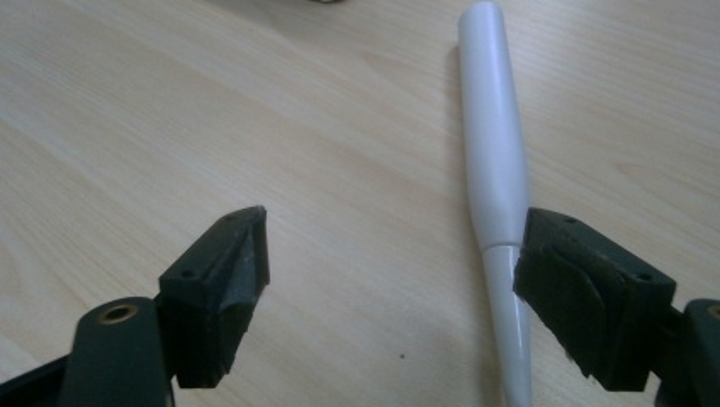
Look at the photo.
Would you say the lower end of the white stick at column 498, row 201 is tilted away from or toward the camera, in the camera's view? Toward.
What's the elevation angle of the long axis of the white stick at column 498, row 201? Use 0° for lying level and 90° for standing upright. 3 degrees.
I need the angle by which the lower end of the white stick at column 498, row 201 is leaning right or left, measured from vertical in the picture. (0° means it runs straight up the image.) 5 degrees right.
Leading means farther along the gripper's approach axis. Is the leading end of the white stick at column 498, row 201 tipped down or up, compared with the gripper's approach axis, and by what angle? 44 degrees up.
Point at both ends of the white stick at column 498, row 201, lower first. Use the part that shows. column 514, row 406 and column 480, row 1
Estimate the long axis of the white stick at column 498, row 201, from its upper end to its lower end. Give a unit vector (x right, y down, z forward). (-0.11, 0.87, -0.48)
